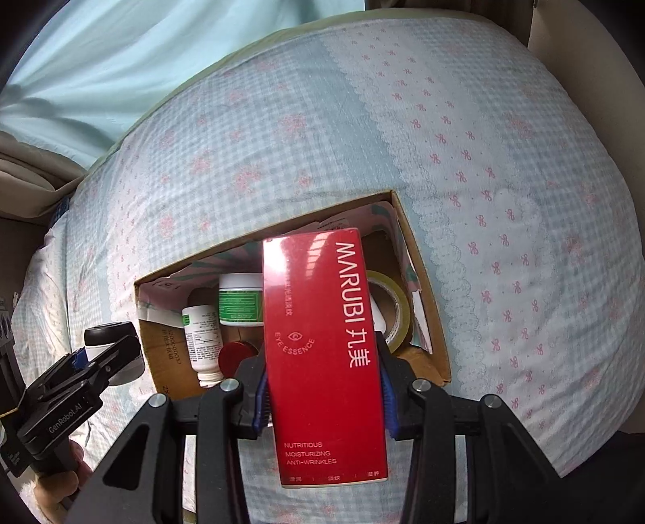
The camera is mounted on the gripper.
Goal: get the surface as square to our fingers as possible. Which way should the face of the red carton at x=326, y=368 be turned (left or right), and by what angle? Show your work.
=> Normal (right, down, forward): [-0.08, -0.33, -0.94]
Fingers: [0.00, -0.20, 0.98]
Result: turn it right by 5°
